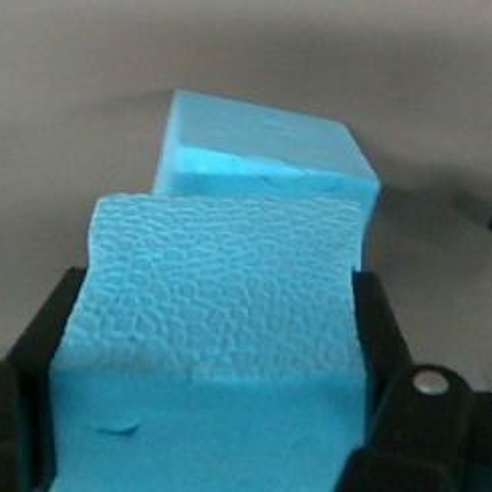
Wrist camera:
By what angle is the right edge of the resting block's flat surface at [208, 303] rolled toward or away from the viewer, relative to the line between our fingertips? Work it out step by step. Normal (right, down, forward): (0.07, -0.81, -0.58)
Line between the fingertips: (1.00, -0.01, -0.04)
Result: Away by 6°.
